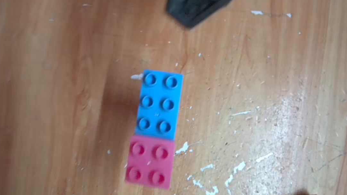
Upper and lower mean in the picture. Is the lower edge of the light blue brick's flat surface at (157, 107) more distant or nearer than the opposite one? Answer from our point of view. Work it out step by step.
Normal (right, down, forward): [0.05, -0.21, -0.98]
Result: Nearer.
